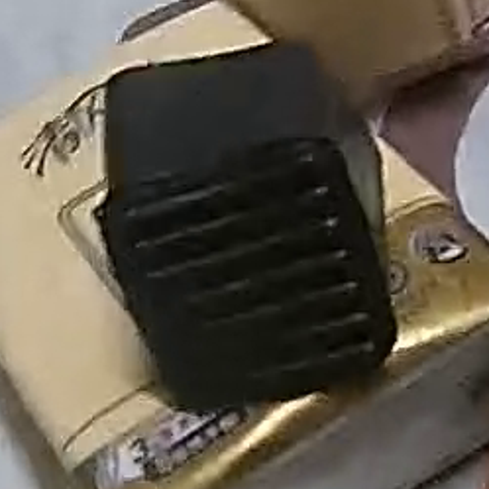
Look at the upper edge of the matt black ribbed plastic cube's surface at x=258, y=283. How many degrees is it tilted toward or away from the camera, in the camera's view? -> 18 degrees toward
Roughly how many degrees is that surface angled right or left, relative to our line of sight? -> 3 degrees left
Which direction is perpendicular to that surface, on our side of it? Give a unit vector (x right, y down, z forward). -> x=-0.06, y=0.27, z=-0.96
